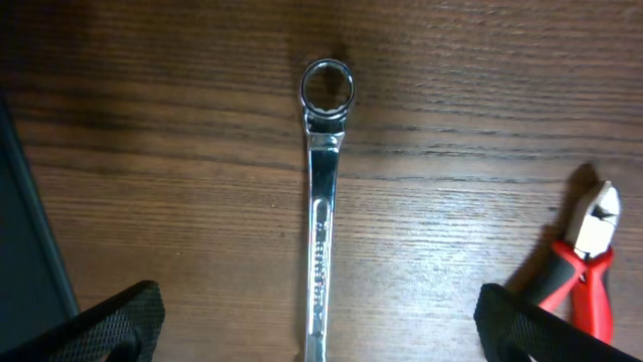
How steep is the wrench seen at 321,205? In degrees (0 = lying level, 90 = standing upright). 0 degrees
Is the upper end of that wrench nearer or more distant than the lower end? nearer
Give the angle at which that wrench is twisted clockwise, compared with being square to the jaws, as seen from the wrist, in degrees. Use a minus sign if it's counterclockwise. 2
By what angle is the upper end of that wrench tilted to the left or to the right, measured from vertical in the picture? right by 3 degrees
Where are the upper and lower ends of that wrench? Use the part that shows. 327,58 and 314,361
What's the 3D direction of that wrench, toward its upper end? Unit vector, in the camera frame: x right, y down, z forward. [0.04, -0.91, -0.42]
